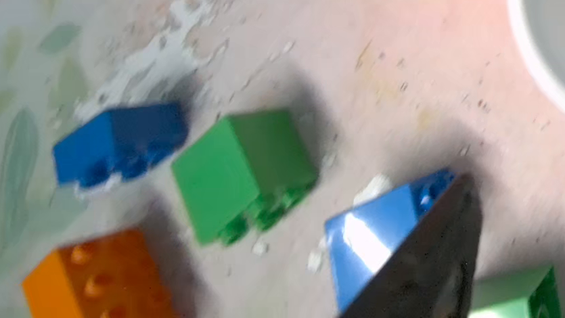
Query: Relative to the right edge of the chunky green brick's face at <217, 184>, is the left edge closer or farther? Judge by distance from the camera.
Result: farther
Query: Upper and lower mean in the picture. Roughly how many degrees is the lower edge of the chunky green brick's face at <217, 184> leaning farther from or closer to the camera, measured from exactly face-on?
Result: 9 deg farther from the camera
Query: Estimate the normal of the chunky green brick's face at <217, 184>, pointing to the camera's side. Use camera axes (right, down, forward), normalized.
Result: [-0.69, 0.09, -0.72]
